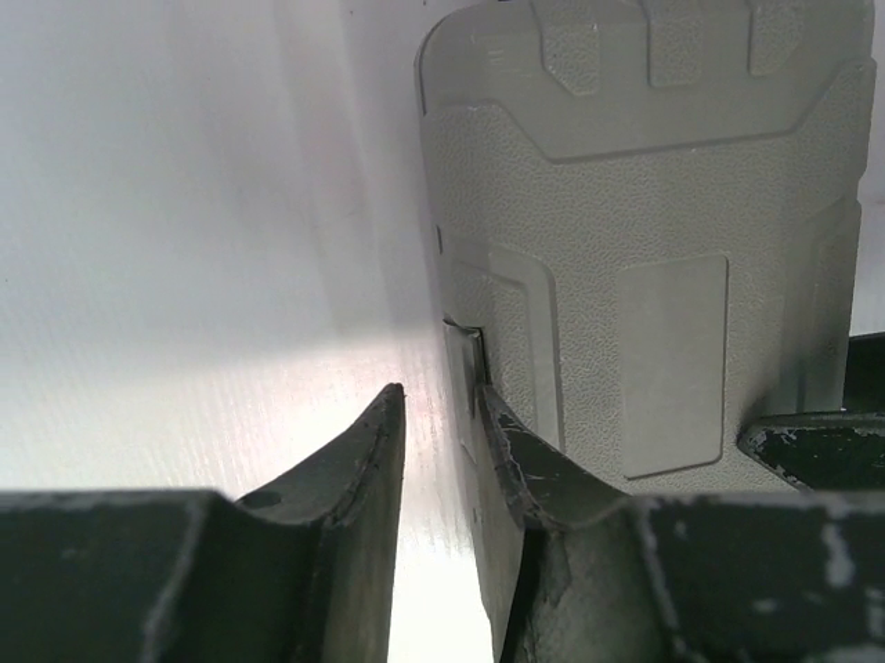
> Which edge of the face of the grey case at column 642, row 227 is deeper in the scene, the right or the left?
Right
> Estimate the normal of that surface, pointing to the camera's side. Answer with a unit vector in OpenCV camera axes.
(0.10, 0.25, -0.96)
